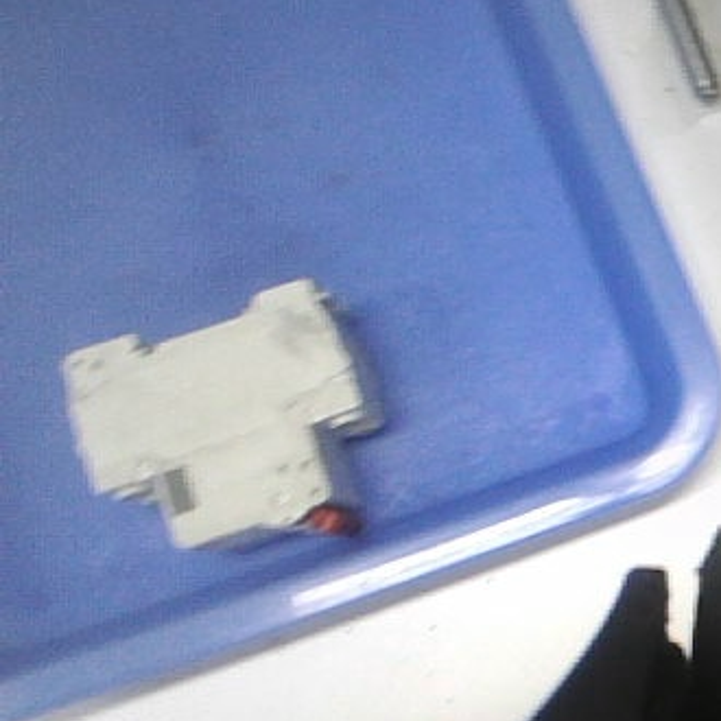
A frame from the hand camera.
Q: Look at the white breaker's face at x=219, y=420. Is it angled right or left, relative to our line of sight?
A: Left.
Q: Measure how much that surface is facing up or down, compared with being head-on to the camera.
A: 9° up.
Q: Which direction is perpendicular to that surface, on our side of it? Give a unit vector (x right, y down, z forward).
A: (-0.25, -0.21, -0.95)
